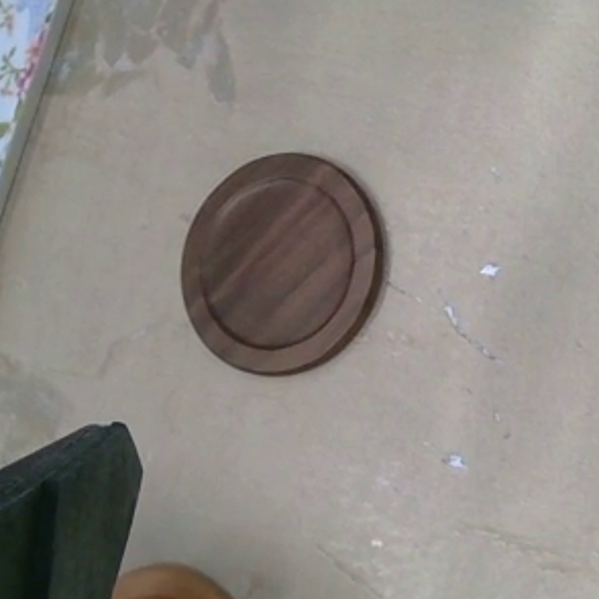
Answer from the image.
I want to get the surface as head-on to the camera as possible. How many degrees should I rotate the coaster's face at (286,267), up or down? Turn it down by 12°.
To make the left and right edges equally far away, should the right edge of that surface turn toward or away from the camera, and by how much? Turn it away from the camera by 30°.
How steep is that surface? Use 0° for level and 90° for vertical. 1°.
